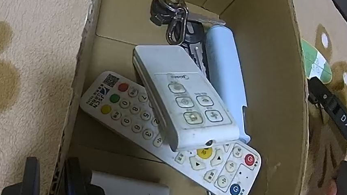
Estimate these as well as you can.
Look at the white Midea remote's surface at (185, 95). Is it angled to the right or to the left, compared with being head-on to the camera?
right
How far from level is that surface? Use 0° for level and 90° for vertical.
32 deg
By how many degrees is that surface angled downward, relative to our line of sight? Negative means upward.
-51
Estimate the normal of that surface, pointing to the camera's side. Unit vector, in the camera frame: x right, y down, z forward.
(0.22, -0.75, -0.62)
